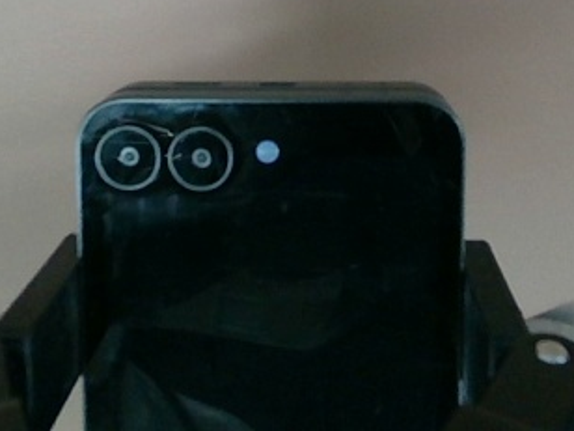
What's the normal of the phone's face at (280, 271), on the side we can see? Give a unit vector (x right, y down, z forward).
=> [-0.04, 0.34, -0.94]
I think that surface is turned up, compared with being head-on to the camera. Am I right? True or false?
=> False
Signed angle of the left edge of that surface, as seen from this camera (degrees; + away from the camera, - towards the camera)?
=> 3
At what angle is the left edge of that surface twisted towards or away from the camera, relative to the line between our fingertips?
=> 0 deg
